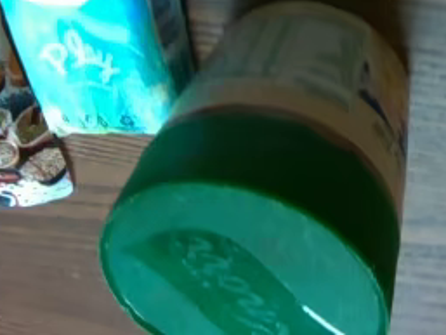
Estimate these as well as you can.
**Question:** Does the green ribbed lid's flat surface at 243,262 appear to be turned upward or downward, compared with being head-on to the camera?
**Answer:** Downward.

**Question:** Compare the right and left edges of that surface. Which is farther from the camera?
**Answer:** The left edge.

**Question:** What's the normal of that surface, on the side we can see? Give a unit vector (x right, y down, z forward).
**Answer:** x=-0.31, y=0.65, z=-0.69

